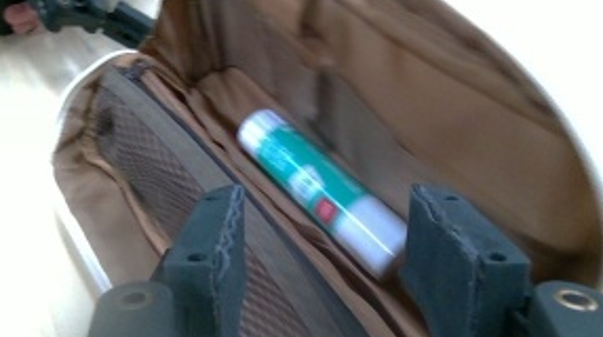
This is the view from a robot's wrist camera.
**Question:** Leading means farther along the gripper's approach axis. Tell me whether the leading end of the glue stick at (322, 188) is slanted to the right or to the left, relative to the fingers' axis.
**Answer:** To the left.

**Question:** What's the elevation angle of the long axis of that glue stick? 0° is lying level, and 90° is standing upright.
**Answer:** 1 degree.

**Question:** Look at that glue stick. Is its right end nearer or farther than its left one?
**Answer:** Nearer.

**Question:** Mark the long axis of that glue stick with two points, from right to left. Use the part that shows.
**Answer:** (397, 259) and (248, 118)

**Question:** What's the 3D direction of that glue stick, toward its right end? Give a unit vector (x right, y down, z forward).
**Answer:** x=0.62, y=0.59, z=-0.52

